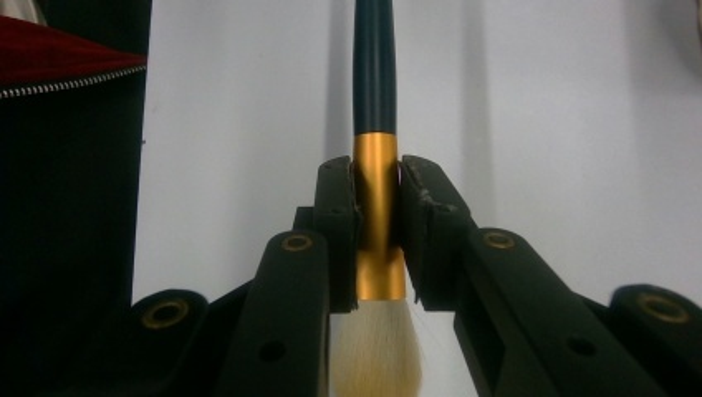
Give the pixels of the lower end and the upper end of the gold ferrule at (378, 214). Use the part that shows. (381, 298) and (375, 132)
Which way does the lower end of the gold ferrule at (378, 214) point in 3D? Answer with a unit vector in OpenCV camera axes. (0.03, 0.98, -0.18)
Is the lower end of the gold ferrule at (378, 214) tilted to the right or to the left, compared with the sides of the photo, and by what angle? 2° right
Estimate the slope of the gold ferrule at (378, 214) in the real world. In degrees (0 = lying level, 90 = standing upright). 1°
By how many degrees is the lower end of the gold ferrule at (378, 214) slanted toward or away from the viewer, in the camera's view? 8° toward
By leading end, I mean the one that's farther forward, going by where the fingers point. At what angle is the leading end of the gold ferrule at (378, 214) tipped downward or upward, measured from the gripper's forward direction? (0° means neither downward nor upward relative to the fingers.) 62° up
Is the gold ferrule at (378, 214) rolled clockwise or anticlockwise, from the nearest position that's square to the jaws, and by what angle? 2° anticlockwise
